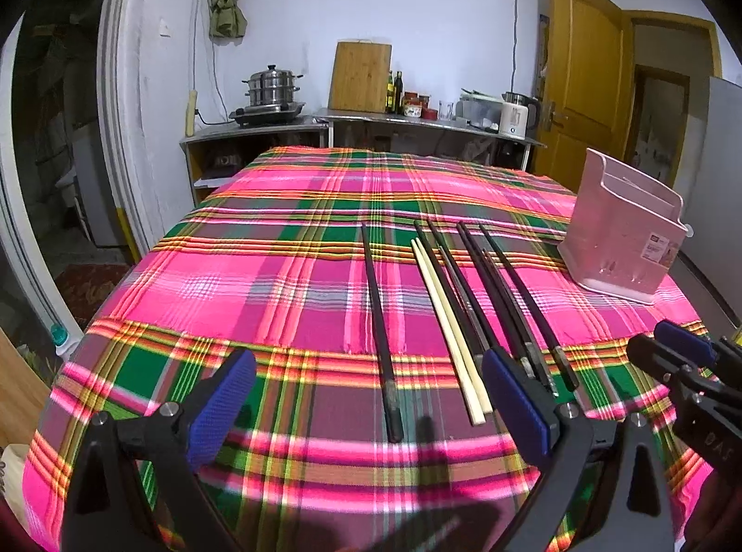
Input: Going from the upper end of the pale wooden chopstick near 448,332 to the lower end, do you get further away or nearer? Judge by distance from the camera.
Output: nearer
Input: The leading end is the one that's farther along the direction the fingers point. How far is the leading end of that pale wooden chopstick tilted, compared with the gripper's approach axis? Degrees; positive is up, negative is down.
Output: 21
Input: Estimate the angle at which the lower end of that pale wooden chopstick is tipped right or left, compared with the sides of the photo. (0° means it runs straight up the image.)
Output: right by 20°
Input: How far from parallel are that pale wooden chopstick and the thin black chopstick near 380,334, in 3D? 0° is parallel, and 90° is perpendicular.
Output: 0°
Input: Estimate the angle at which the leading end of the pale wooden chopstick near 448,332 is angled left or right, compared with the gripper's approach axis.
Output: left by 4°
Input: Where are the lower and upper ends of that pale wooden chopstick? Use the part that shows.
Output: 479,424 and 412,239
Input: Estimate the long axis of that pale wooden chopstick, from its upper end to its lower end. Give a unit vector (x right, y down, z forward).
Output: x=0.09, y=0.62, z=-0.78
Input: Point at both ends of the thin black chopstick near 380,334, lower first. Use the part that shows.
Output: 397,443 and 363,224
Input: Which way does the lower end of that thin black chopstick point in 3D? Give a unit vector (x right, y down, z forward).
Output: x=0.10, y=0.62, z=-0.78
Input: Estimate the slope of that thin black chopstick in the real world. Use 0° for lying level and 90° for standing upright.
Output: 0°
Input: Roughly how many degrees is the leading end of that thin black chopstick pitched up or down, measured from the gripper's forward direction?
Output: up by 22°
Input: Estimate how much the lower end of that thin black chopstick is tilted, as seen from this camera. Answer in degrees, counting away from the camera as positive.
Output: -47
